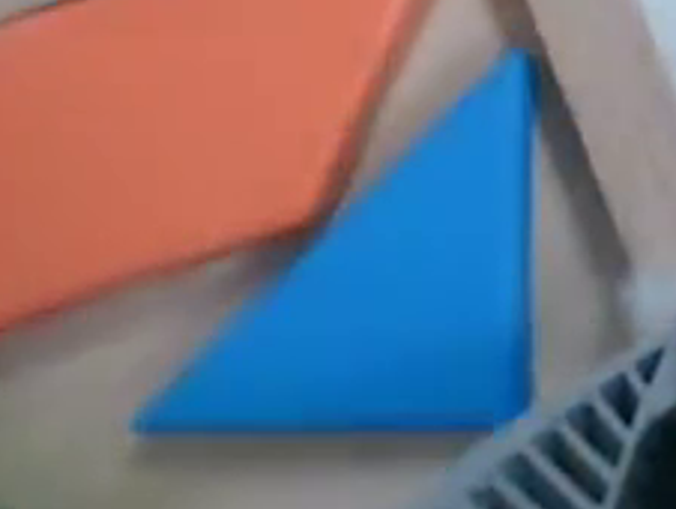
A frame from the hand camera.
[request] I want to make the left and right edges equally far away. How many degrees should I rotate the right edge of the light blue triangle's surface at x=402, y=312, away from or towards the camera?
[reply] turn it 17 degrees away from the camera
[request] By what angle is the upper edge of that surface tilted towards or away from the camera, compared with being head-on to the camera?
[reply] 4 degrees towards
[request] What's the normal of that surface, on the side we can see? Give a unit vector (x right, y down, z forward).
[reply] (-0.33, 0.03, -0.94)
